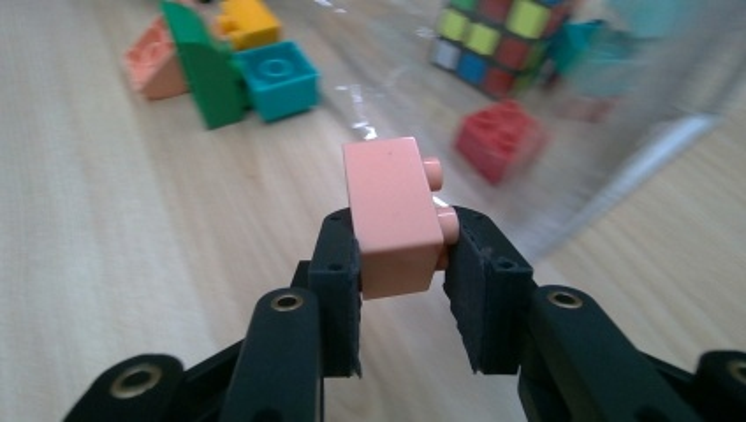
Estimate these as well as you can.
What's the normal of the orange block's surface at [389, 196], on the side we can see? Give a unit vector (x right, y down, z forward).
x=0.00, y=-0.43, z=-0.90
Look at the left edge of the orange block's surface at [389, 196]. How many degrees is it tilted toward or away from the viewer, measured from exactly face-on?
toward by 2°
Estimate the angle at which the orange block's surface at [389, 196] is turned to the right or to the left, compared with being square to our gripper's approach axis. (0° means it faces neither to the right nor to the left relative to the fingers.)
left by 1°
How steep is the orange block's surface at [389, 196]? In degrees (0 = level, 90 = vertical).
10°
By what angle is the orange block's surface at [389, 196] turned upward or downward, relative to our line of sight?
up by 28°
